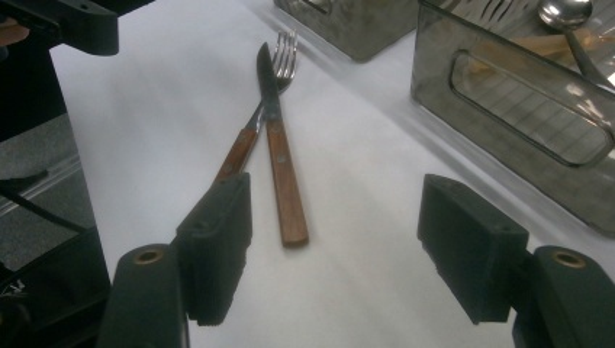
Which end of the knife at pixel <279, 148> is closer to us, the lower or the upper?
Lower

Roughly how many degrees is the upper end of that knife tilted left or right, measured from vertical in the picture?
10 degrees left

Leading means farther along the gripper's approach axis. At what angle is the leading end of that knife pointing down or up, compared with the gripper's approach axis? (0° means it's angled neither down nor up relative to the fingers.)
38 degrees up

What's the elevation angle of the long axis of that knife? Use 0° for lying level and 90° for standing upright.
1 degree

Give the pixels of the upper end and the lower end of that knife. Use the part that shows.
<260, 44> and <297, 246>

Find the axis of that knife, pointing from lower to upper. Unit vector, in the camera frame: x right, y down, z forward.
x=-0.19, y=-0.80, z=0.56

